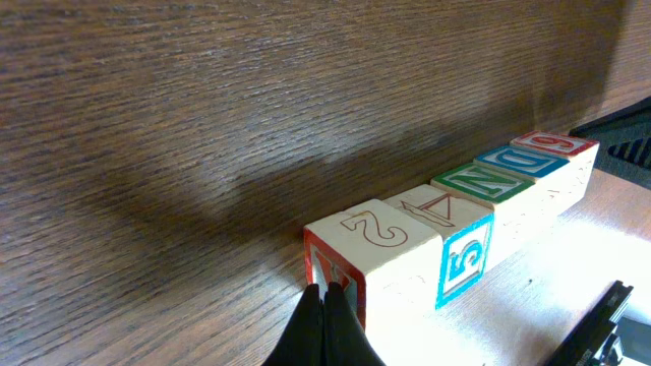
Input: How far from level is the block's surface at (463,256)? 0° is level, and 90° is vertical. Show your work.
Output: Normal (right, down, forward): [0.58, 0.28, -0.76]
Up: [0.57, 0.31, -0.76]
Result: 2 deg
